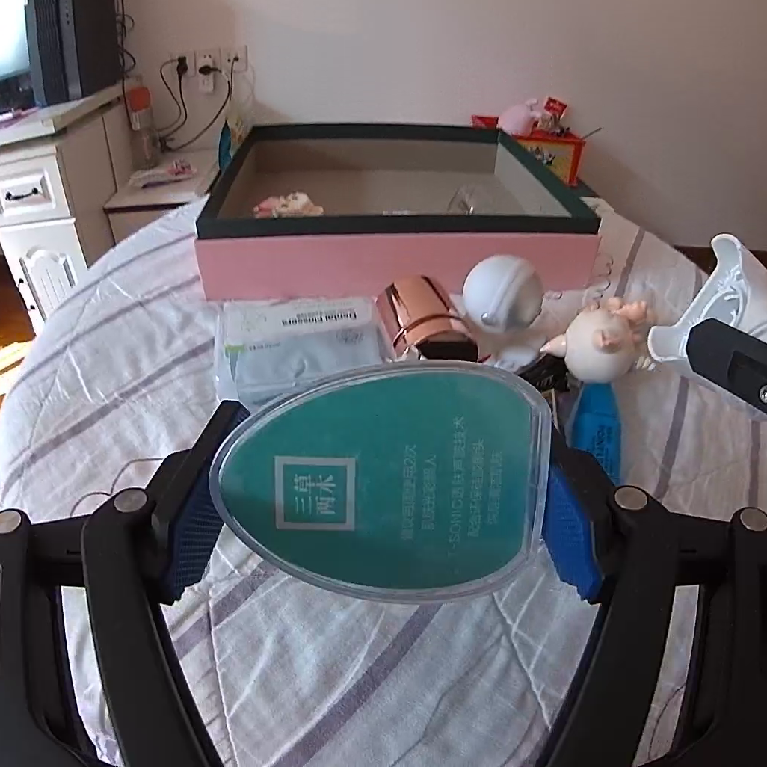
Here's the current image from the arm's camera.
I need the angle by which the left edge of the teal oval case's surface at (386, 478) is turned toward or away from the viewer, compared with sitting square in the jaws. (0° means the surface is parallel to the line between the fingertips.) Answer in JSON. {"direction": "toward", "degrees": 1}
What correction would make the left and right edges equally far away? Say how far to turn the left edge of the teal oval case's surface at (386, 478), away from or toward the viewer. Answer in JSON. {"turn": "away", "degrees": 3}
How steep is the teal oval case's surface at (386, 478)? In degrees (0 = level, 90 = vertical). 34°
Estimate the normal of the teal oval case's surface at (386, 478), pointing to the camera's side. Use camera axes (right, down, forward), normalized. (0.05, -0.18, -0.98)
